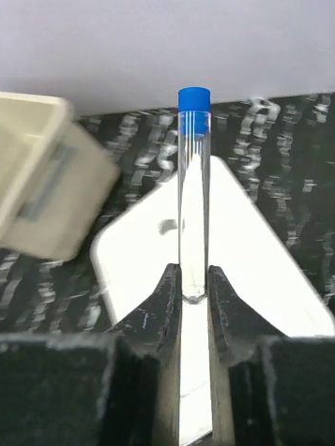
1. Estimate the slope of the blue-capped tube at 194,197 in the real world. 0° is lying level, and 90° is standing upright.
26 deg
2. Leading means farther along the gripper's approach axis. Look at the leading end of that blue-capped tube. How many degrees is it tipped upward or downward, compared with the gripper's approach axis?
upward by 44 deg
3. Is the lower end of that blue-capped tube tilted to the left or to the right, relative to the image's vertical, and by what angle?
to the left by 1 deg
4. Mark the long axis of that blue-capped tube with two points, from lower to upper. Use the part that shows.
193,303 and 195,87
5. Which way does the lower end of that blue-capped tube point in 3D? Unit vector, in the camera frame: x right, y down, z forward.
[0.00, 1.00, 0.06]
